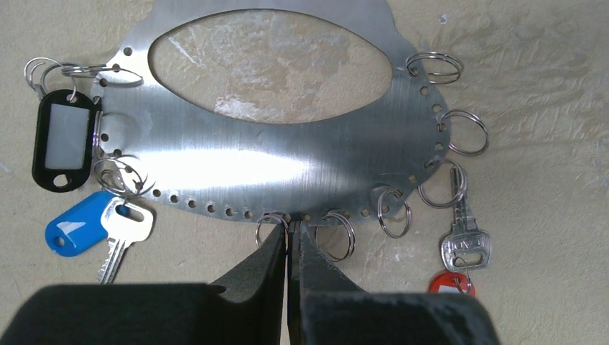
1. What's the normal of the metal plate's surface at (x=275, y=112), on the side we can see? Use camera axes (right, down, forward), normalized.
(-0.08, 0.12, -0.99)
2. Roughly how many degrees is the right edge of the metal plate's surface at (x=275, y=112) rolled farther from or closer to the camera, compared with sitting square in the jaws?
closer to the camera by 4°
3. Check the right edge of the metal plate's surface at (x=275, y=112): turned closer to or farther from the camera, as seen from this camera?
closer to the camera
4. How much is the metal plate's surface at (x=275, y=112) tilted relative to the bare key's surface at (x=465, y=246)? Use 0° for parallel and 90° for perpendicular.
1°
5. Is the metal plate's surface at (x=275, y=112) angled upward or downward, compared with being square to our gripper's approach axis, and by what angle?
upward by 41°
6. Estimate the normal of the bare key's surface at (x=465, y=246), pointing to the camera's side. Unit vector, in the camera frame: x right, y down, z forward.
(-0.06, 0.11, -0.99)
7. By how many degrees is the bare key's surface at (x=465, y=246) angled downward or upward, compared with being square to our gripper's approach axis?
upward by 41°
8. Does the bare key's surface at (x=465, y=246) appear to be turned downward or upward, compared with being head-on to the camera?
downward
